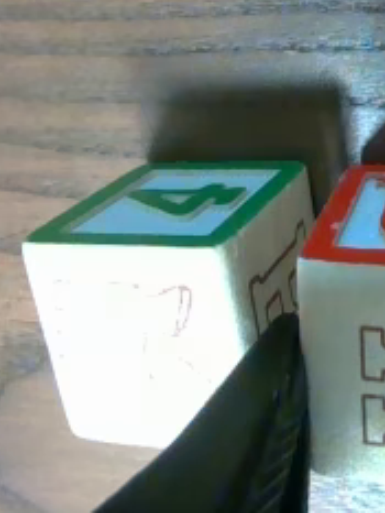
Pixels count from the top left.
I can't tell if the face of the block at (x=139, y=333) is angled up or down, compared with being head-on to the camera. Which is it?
down
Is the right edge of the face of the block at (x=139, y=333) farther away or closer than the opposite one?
closer
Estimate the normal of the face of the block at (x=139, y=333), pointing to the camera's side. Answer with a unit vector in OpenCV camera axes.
(-0.43, 0.43, -0.79)
